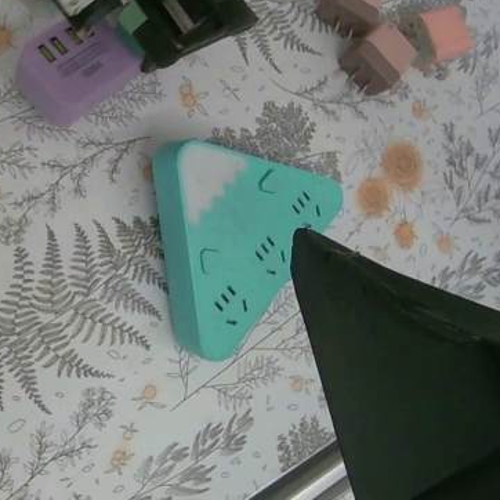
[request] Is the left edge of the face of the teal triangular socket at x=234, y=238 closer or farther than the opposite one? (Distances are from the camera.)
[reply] closer
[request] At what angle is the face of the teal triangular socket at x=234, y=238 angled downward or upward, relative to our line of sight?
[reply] downward by 5 deg
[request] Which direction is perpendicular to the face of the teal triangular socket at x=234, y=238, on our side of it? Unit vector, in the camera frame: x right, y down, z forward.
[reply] x=0.61, y=0.08, z=-0.79
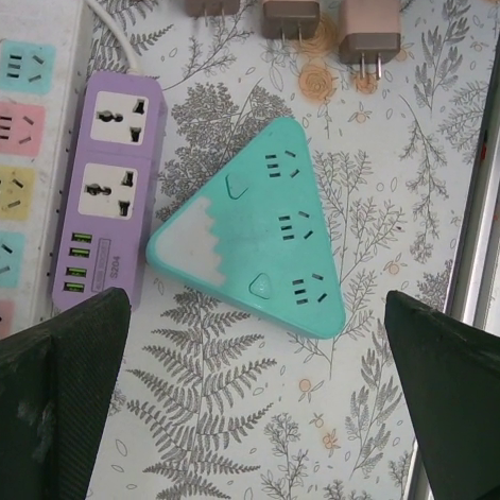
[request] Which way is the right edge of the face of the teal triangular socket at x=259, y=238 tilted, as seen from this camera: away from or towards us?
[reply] away from us
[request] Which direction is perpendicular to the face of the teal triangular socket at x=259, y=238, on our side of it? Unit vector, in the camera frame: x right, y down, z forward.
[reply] x=0.28, y=-0.13, z=-0.95
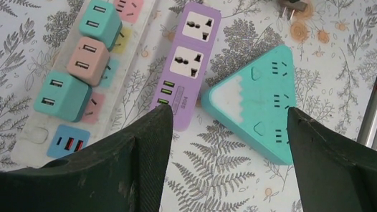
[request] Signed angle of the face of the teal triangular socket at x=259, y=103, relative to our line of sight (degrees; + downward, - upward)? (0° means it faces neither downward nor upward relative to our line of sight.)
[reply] -10
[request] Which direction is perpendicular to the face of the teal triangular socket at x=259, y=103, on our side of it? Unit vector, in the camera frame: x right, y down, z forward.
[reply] x=0.25, y=-0.14, z=-0.96
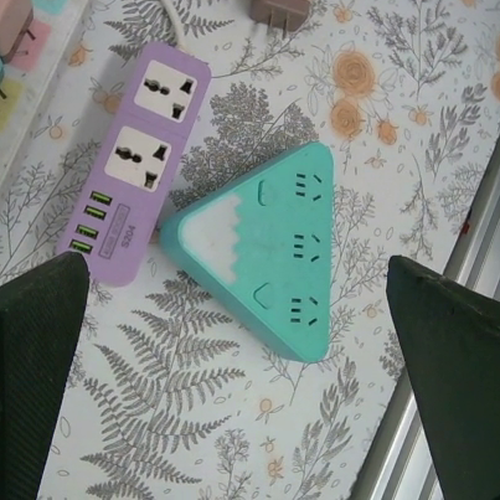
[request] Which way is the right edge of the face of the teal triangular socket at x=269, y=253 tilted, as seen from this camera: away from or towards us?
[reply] away from us
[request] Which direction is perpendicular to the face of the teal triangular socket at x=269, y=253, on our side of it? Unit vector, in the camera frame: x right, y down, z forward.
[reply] x=0.52, y=-0.04, z=-0.86
